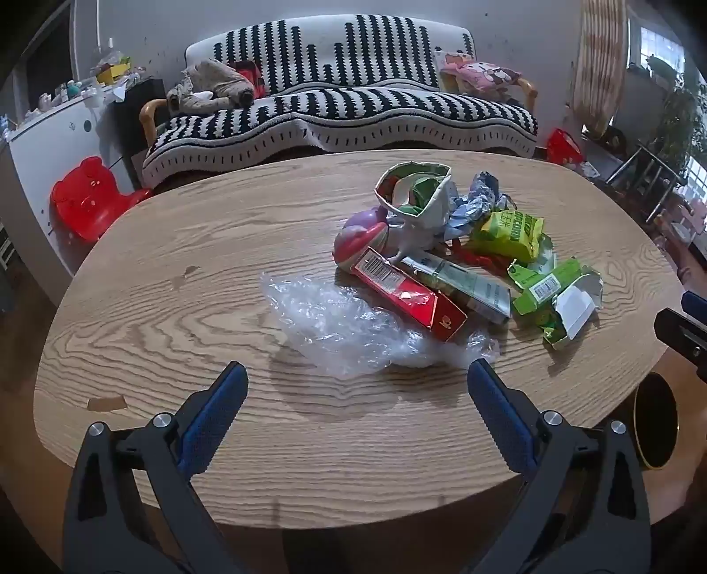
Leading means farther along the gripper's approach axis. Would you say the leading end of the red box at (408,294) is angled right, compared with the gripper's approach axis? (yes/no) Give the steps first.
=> Ends: left (357,259); right (458,330)
Axis, right to left (right, down, forward): x=-0.71, y=-0.53, z=0.47
Fingers: x=-0.01, y=-0.27, z=0.96
Result: No.
